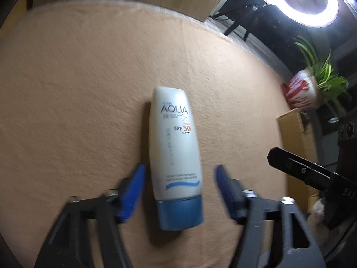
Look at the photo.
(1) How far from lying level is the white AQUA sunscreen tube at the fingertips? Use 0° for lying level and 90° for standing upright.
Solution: 0°
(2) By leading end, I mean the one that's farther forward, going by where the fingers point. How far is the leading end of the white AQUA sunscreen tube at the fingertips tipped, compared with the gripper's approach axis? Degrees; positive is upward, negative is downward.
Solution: 57
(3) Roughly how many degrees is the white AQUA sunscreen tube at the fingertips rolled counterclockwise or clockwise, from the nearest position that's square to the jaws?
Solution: 8° CCW
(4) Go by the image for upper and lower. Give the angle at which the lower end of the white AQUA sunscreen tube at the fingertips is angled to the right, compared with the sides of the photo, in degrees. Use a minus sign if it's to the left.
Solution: 6
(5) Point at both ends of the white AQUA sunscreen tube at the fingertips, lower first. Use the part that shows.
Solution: (x=183, y=229) and (x=167, y=86)
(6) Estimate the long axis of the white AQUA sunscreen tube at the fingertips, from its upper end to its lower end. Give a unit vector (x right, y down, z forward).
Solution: (0.11, 0.96, -0.27)
